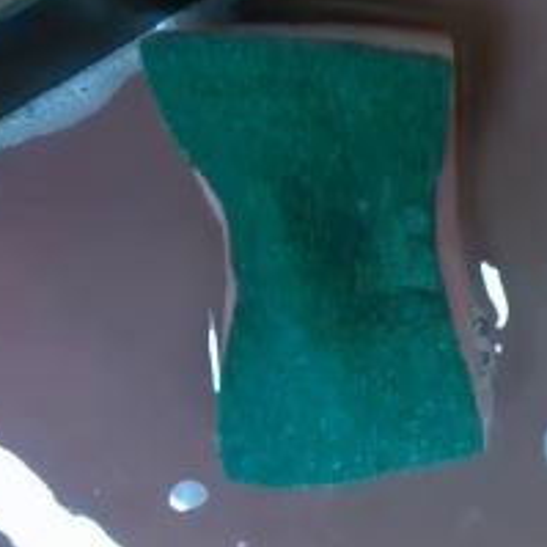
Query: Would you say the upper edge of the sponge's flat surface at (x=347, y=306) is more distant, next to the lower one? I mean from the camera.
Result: no
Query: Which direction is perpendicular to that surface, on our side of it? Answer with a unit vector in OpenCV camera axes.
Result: (-0.02, 0.20, -0.98)
